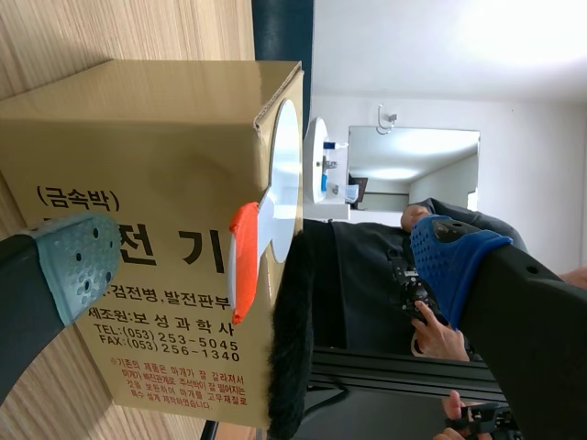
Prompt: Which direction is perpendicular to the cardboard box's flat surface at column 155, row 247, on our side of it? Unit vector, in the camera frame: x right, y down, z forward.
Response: [-0.17, 0.53, -0.83]

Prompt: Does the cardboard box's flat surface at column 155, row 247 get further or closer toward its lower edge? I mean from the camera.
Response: Further.

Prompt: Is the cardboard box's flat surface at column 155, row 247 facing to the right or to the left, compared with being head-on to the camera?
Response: Left.

